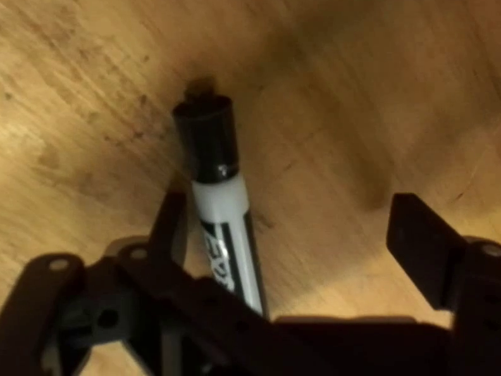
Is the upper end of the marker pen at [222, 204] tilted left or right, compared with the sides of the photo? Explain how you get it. Ends: upper [196, 94]; lower [250, 320]
Result: Left.
